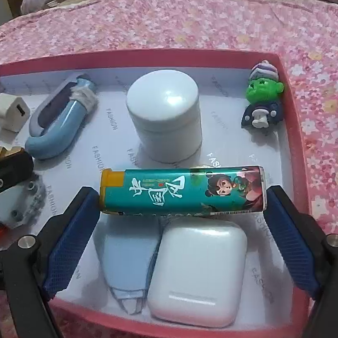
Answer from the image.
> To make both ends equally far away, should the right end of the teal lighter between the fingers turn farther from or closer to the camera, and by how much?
Turn it 5 deg farther from the camera.
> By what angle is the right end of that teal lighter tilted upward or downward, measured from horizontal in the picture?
1 deg upward.
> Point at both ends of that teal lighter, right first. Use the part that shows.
(265, 189) and (99, 192)
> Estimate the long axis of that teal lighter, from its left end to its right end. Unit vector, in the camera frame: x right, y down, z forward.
[0.99, -0.02, -0.14]
